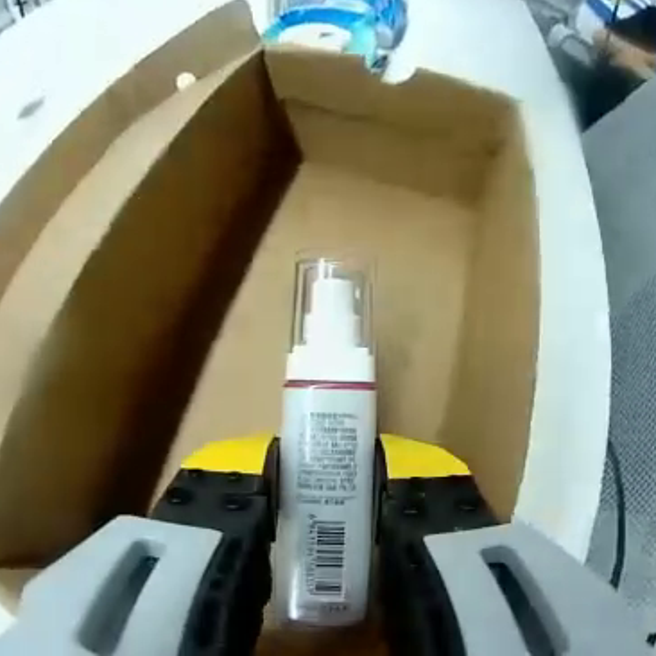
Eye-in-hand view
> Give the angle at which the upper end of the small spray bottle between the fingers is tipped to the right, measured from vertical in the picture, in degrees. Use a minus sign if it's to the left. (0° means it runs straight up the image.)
2
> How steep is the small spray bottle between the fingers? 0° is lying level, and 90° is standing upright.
6°
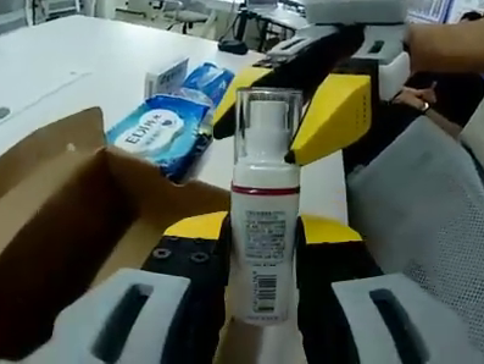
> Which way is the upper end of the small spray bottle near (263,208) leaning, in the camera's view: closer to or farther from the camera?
Closer
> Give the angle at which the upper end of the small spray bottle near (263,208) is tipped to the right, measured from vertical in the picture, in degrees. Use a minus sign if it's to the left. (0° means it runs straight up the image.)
1
